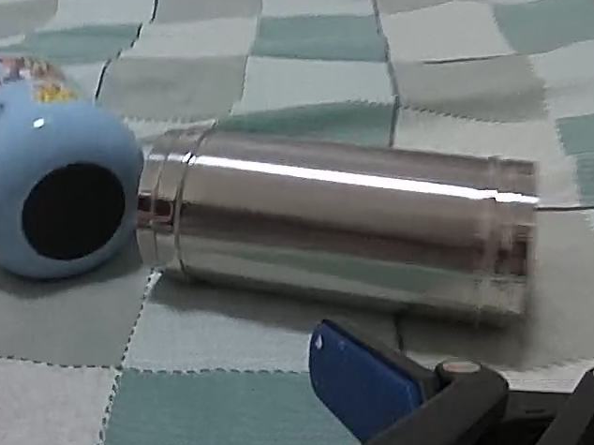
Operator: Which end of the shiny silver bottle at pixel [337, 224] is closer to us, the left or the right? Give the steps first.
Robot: Ends: right [533, 260]; left [139, 186]
Axis, left to right (right, down, forward): (0.95, 0.18, -0.23)
Result: right
